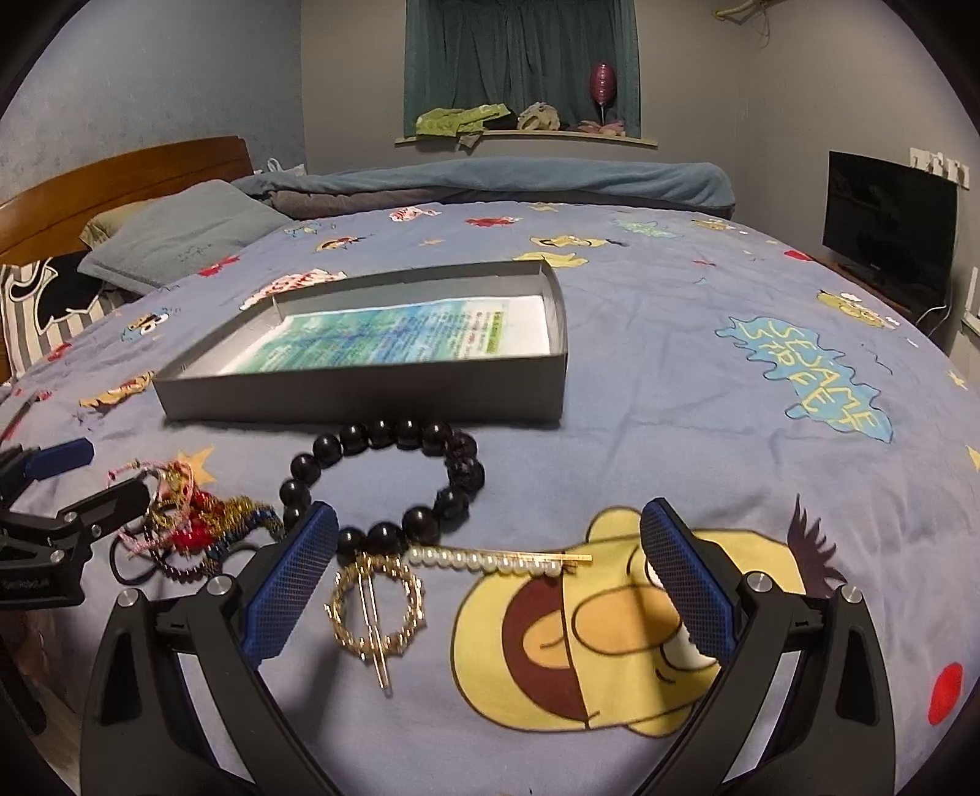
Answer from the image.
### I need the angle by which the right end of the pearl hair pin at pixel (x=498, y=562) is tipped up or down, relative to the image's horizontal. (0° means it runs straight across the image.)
down by 4°

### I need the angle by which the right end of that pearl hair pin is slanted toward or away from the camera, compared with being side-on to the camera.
toward by 5°

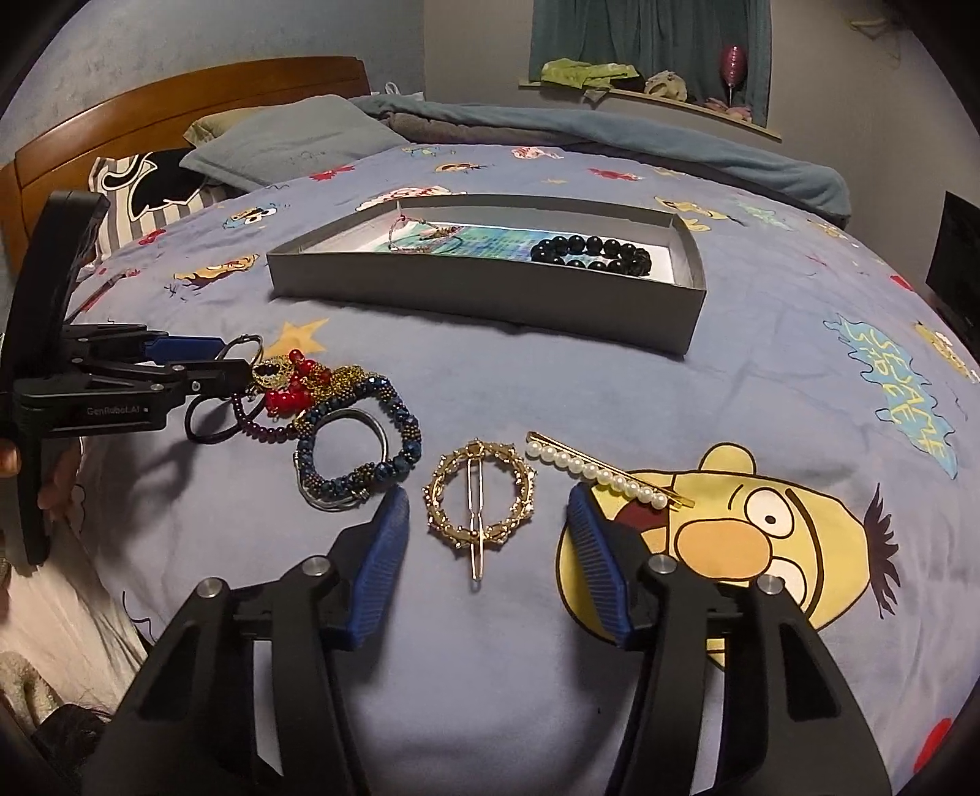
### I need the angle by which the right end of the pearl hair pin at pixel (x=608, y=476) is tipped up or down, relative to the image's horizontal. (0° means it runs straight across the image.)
down by 23°

